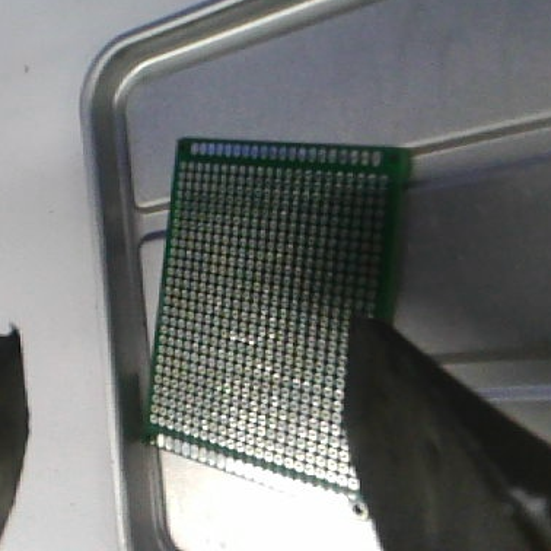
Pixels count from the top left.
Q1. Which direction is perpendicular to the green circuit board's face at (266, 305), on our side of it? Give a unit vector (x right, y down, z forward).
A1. [-0.43, 0.01, -0.90]

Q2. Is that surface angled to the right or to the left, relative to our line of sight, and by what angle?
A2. left by 27°

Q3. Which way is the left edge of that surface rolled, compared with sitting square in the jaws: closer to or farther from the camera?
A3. farther

